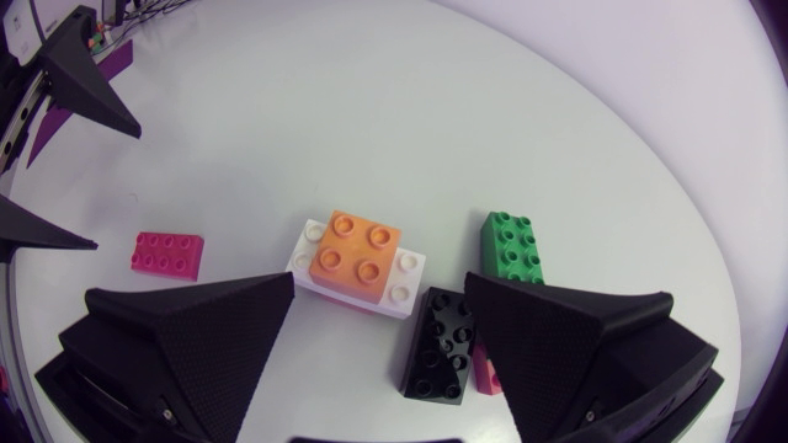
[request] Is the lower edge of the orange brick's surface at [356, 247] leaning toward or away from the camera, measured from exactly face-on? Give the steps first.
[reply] Normal (right, down, forward): x=0.15, y=-0.44, z=-0.88
Result: Toward.
